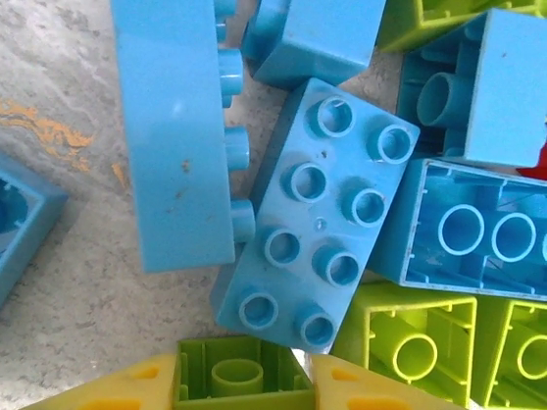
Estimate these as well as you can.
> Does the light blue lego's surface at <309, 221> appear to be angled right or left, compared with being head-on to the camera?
right
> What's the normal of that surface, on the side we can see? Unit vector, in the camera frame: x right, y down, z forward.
(0.24, 0.07, -0.97)
